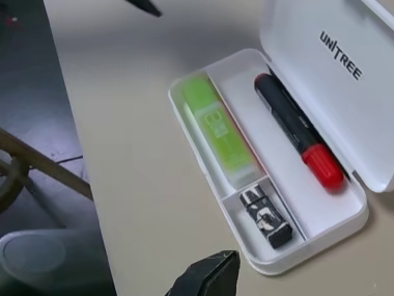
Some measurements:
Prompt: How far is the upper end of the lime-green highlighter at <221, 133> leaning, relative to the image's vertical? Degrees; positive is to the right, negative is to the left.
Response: -30

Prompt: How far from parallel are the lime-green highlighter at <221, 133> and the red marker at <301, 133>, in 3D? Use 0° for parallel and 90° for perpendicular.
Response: 1 deg.

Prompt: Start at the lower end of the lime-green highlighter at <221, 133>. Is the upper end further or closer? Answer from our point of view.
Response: Further.

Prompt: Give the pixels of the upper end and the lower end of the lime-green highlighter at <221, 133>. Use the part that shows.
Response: <190, 79> and <249, 183>

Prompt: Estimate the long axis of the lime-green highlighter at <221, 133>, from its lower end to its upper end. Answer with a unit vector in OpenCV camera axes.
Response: [-0.30, -0.62, 0.72]

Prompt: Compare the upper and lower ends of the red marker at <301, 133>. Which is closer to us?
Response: Lower.

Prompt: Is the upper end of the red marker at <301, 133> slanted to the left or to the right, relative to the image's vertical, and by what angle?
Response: 35 deg left.

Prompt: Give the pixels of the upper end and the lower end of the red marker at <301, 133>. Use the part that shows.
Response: <260, 75> and <339, 188>

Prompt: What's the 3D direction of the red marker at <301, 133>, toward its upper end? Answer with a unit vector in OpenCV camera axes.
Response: [-0.29, -0.63, 0.72]

